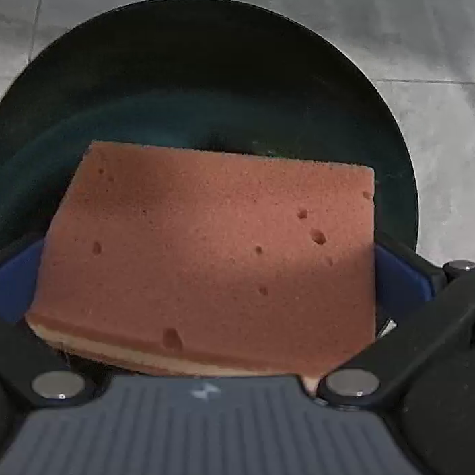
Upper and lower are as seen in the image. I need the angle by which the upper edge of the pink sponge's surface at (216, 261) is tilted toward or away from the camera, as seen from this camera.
31° away from the camera
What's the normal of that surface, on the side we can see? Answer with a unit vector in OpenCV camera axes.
(0.00, -0.56, -0.83)
